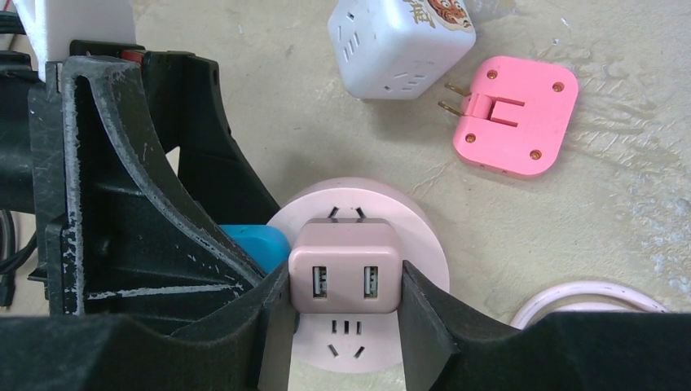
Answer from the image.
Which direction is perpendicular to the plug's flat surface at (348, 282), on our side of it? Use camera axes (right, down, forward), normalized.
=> (-0.03, 0.22, -0.97)
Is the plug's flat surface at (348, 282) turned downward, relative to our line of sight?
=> Yes.
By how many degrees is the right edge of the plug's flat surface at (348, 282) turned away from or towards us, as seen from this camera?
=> Towards by 1 degree.
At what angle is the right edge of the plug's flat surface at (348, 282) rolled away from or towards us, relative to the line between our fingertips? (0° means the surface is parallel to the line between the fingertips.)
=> Towards by 1 degree.
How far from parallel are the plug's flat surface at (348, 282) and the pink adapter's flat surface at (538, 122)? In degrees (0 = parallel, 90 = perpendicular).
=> 27 degrees.
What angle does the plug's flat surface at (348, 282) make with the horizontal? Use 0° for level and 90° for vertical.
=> 27 degrees.
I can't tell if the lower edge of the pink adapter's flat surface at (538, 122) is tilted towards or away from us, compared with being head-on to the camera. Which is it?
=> Towards.
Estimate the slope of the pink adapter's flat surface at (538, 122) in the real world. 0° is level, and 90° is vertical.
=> 1 degree.
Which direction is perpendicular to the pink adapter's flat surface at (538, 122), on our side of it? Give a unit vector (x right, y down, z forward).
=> (-0.33, -0.14, -0.93)
